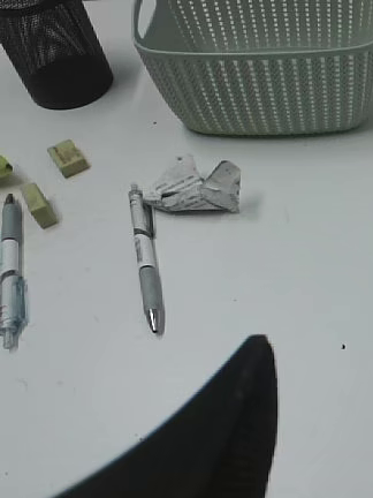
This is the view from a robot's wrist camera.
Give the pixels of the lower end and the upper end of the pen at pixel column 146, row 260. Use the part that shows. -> column 157, row 334 and column 135, row 184
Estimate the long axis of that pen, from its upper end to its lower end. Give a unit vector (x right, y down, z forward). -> [0.14, 0.71, -0.69]
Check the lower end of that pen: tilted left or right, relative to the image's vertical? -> Right.
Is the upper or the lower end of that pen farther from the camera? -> Upper.
